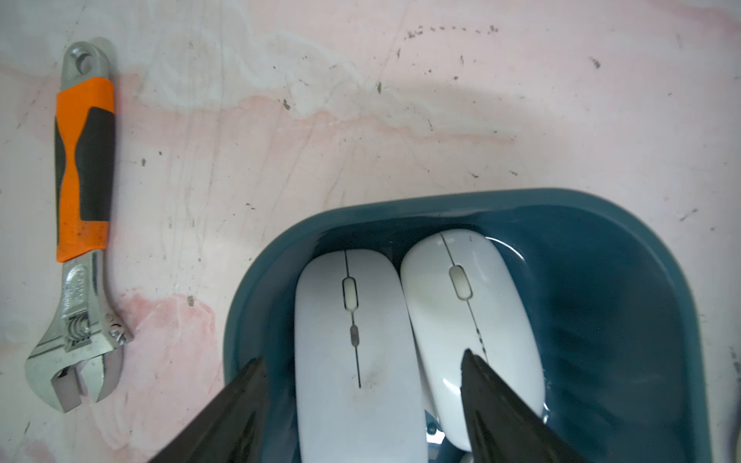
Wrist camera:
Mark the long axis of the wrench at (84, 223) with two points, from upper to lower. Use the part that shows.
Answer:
(86, 41) and (82, 406)
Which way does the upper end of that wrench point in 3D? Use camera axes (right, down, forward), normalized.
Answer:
(0.03, -1.00, -0.04)
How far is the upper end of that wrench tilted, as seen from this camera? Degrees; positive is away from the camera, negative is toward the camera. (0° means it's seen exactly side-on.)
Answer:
-2
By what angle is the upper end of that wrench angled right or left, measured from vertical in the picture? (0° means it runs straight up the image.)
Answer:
1° right
